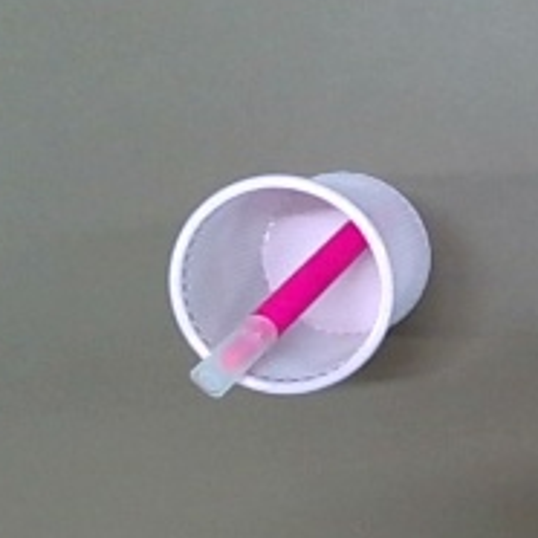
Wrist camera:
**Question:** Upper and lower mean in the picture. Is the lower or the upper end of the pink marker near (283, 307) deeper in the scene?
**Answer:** upper

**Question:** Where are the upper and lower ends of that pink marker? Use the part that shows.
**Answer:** (360, 229) and (201, 389)

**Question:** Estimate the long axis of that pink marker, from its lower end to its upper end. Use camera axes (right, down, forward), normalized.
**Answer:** (0.60, -0.61, 0.52)

